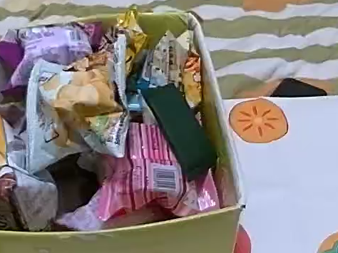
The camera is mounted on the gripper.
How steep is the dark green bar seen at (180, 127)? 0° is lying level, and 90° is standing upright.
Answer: 23 degrees
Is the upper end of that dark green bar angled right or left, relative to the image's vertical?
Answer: Left
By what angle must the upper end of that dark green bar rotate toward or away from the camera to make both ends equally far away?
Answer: Turn it 17 degrees toward the camera
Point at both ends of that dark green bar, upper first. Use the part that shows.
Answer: (154, 81) and (207, 173)
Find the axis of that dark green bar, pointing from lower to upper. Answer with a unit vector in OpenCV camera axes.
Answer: (-0.46, -0.83, 0.31)
